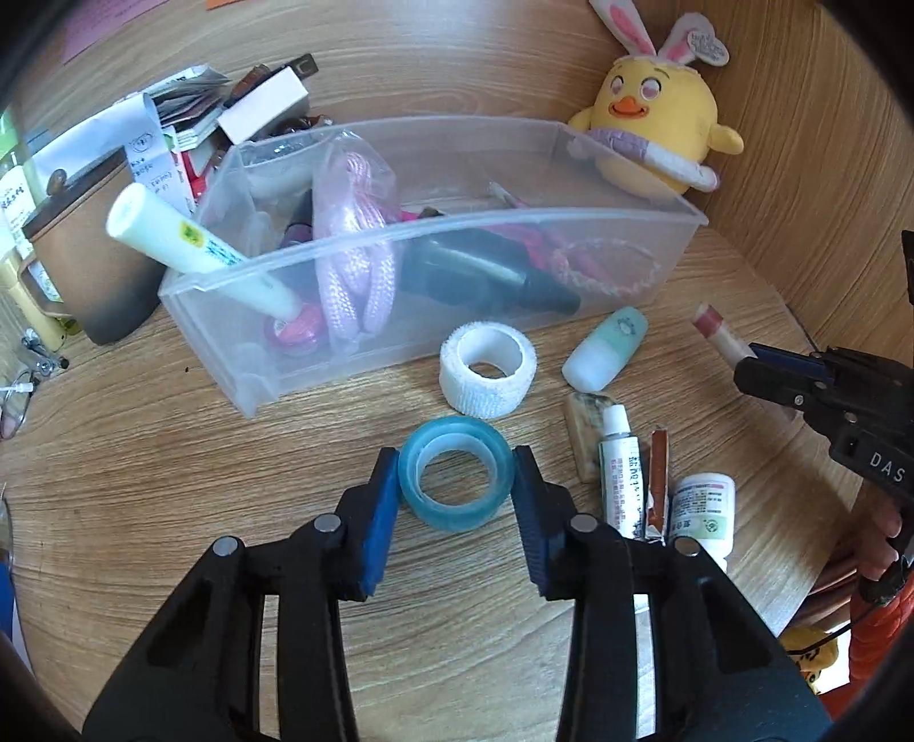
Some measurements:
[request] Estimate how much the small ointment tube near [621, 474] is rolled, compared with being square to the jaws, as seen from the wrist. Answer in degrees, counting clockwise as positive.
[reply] -3
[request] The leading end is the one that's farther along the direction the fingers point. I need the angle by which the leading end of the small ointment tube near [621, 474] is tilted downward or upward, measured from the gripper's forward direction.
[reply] upward by 51 deg
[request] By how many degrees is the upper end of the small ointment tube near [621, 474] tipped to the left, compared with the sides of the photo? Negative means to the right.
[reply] 7
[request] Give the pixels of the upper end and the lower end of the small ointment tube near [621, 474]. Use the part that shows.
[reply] [612, 405] and [627, 542]
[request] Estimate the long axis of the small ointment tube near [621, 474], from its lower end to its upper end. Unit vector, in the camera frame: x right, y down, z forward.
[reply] [-0.04, -0.92, 0.39]
